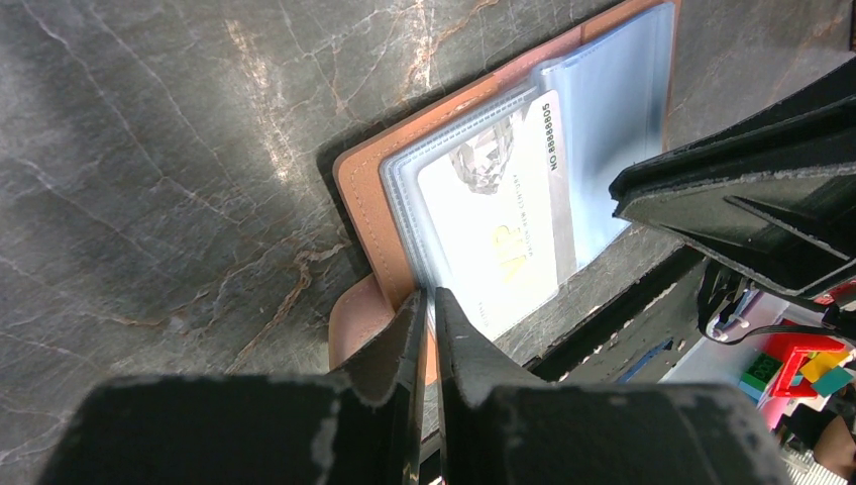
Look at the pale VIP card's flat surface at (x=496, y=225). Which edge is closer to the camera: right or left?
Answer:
The left edge.
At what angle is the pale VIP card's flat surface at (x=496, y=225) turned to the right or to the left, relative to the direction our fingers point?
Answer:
38 degrees to the right.
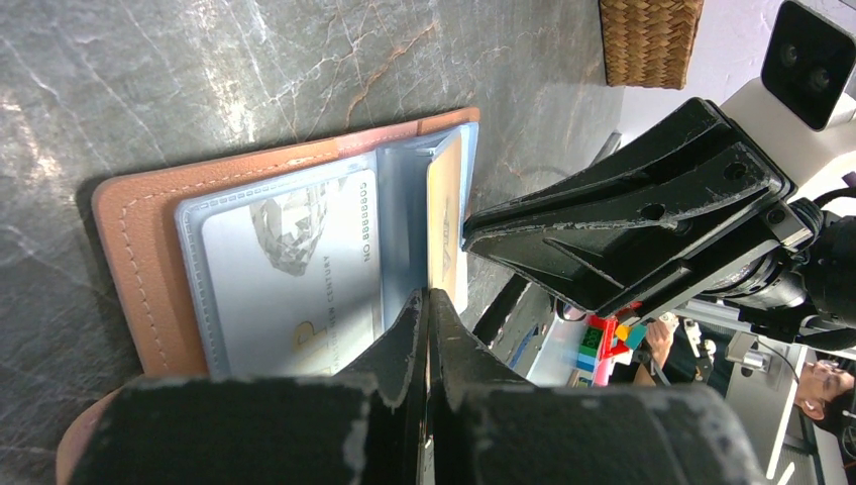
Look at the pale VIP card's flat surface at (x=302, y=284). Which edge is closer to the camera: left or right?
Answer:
The left edge.
